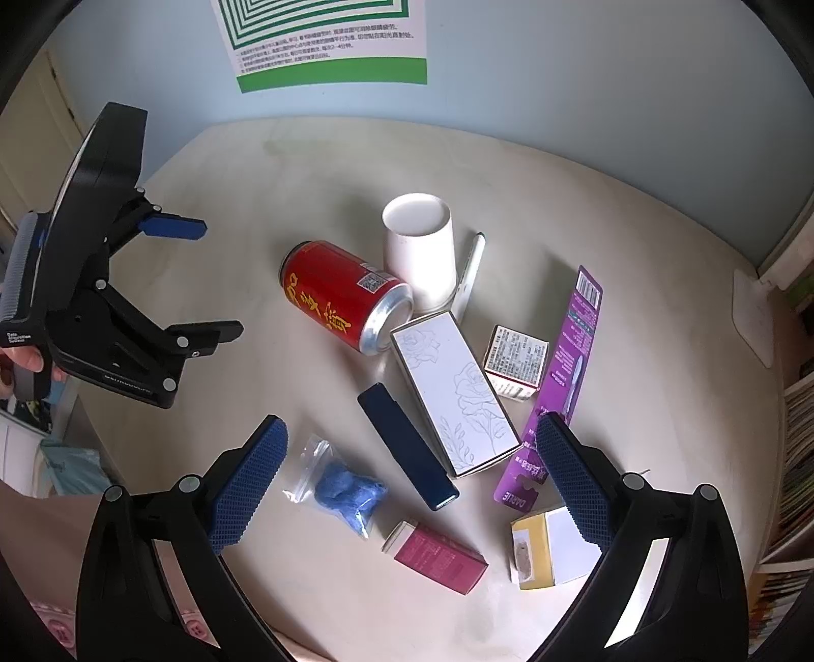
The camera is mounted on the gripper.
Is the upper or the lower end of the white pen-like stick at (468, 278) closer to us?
lower
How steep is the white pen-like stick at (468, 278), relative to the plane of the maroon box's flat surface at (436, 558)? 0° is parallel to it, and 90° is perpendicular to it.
1°
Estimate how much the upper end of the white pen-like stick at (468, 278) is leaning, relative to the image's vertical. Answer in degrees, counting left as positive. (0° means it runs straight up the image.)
-17
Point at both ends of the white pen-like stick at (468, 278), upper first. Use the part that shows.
(482, 233) and (453, 322)
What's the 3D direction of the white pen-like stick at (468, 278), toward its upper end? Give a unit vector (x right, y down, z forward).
[0.34, -0.86, 0.39]
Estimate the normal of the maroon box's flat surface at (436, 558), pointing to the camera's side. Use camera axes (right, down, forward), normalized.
[-0.08, -0.45, -0.89]
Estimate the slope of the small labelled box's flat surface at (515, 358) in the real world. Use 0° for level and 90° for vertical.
1°
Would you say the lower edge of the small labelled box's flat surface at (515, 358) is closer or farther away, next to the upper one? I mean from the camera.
closer
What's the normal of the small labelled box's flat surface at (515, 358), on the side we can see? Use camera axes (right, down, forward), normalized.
[-0.07, -0.45, -0.89]
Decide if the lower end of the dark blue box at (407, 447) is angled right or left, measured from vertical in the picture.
right
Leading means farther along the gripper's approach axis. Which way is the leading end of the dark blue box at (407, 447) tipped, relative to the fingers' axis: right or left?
left
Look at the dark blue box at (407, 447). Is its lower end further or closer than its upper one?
closer
